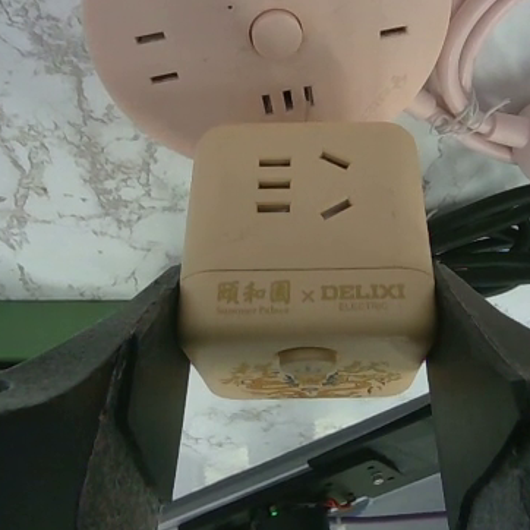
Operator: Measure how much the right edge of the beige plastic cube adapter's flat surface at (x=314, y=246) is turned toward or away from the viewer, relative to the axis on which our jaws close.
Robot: 0°
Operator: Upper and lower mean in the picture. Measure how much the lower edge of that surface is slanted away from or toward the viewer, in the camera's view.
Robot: 26° toward the viewer
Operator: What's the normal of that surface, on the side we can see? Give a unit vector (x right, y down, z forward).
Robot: (-0.09, -0.41, -0.91)
